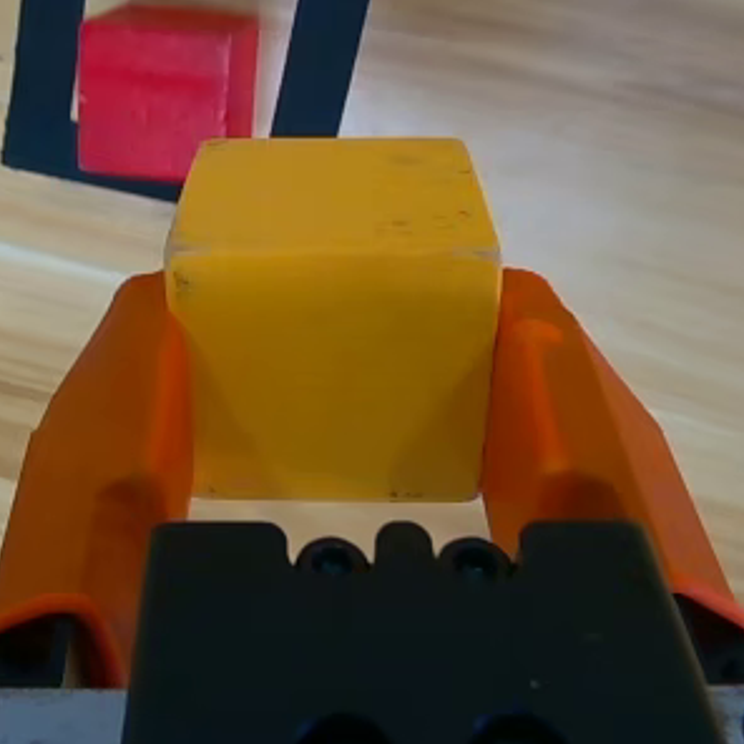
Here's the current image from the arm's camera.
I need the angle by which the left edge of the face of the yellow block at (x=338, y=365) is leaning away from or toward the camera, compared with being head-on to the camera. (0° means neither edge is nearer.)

0°

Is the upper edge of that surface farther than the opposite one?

no

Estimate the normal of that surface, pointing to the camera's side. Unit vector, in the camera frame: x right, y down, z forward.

x=0.03, y=0.55, z=-0.83

